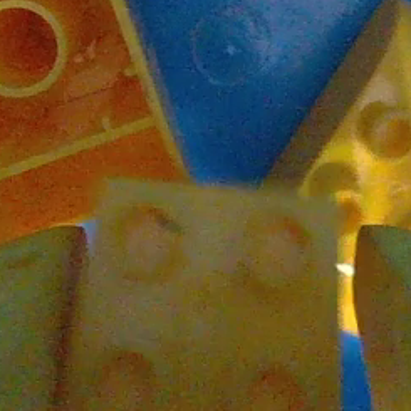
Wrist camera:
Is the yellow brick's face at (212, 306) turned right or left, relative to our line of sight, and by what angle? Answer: 3 degrees right.
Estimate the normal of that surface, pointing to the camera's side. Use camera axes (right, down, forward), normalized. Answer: (0.04, -0.07, -1.00)
